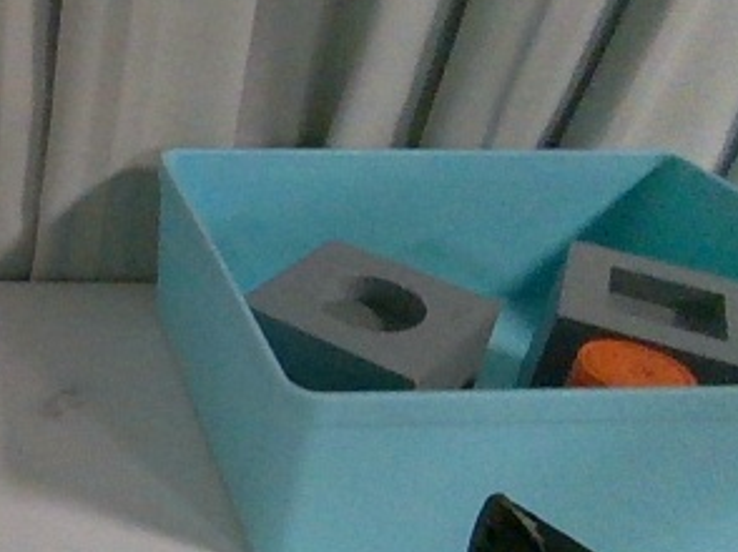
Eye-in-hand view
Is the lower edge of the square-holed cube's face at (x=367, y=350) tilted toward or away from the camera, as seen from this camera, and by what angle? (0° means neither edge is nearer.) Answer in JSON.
{"direction": "toward", "degrees": 56}
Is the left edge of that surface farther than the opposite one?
Nope
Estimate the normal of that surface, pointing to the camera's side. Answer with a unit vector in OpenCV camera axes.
x=0.24, y=-0.84, z=-0.49
